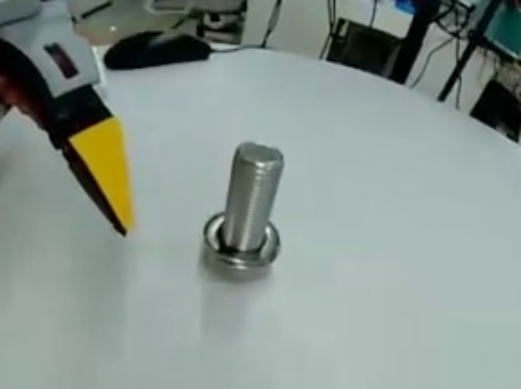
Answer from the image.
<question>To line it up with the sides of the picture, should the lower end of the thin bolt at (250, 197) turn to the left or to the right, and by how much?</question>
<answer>turn it right by 12°</answer>
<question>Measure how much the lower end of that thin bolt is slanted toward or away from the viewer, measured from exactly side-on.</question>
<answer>away by 38°</answer>
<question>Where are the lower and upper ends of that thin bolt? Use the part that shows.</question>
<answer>(239, 251) and (261, 144)</answer>
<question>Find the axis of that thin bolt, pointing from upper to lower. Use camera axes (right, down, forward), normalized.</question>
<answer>x=-0.18, y=0.78, z=0.60</answer>
